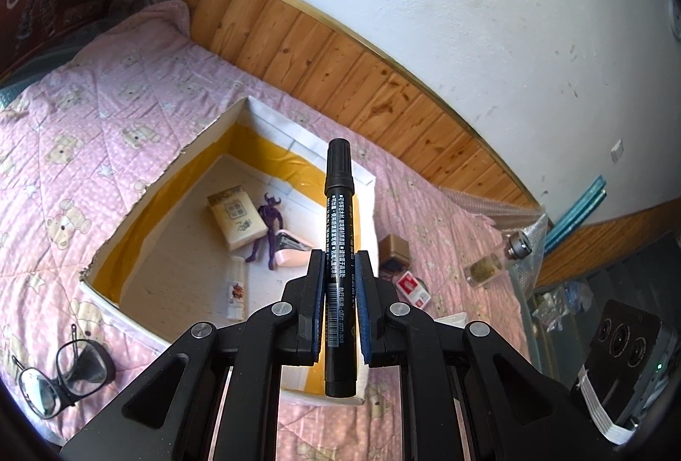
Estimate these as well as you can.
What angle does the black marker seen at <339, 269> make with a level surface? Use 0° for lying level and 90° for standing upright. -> 13 deg
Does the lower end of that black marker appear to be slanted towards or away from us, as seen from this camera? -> towards
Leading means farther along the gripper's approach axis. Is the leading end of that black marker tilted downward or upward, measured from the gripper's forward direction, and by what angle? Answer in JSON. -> {"direction": "up", "degrees": 45}
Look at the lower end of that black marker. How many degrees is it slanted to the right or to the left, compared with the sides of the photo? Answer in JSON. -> {"direction": "right", "degrees": 1}
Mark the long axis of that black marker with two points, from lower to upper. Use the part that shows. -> <340, 397> and <338, 138>
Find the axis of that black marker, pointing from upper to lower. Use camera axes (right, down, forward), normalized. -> (0.01, 0.93, -0.36)
